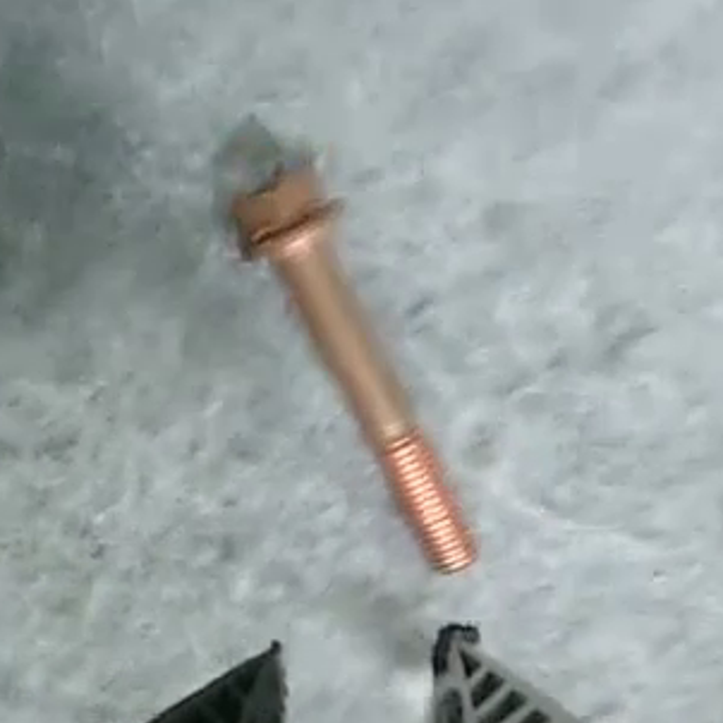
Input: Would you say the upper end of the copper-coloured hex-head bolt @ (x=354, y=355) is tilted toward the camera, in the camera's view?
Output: Yep
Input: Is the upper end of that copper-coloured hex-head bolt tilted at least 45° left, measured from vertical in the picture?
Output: Nope
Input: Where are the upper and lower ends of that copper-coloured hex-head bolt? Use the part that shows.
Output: (x=239, y=127) and (x=461, y=569)
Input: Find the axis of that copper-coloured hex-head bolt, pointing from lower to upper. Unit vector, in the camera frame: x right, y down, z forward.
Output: [-0.45, -0.88, -0.14]
